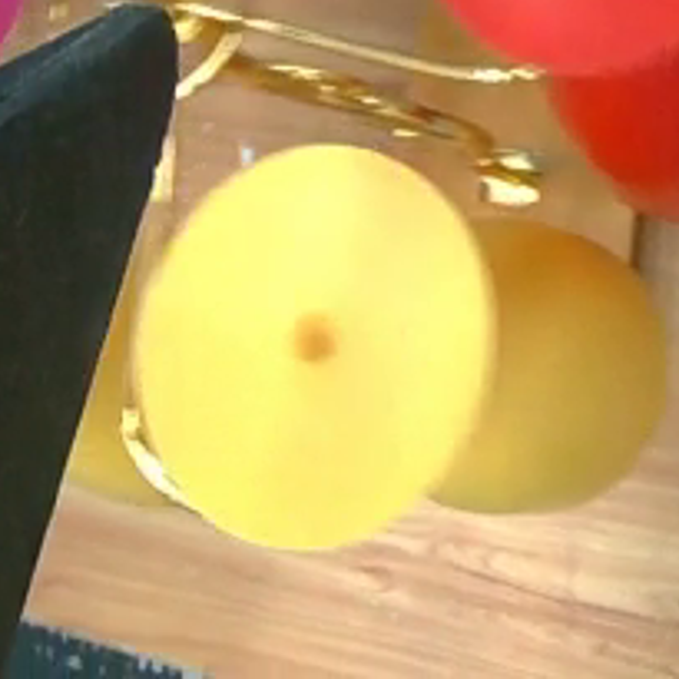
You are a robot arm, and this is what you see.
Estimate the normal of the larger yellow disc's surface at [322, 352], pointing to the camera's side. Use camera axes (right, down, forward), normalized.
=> x=-0.43, y=-0.07, z=-0.90
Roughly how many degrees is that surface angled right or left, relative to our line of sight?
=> Left by 26°
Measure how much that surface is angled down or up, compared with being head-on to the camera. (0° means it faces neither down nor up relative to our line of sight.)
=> Up by 4°
